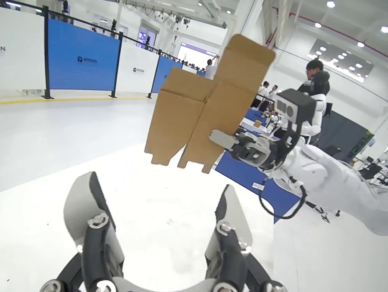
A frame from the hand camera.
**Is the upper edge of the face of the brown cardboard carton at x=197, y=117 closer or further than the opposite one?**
Closer.

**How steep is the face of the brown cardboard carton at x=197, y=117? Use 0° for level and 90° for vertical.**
87°.

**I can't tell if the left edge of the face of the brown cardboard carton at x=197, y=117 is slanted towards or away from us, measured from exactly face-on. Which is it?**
Towards us.

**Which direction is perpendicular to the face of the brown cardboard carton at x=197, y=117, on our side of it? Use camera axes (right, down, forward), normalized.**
x=0.21, y=0.50, z=-0.84

